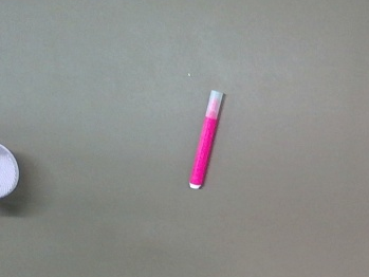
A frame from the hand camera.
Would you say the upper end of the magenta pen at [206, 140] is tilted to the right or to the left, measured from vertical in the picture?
To the right
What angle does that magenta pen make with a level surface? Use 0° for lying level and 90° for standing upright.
2 degrees
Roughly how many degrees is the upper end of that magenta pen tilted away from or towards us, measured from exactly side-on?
Towards us by 5 degrees
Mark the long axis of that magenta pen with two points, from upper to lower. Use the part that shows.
[217, 91] and [194, 188]
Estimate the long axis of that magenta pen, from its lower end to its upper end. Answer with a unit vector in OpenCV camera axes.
x=0.23, y=-0.97, z=-0.09
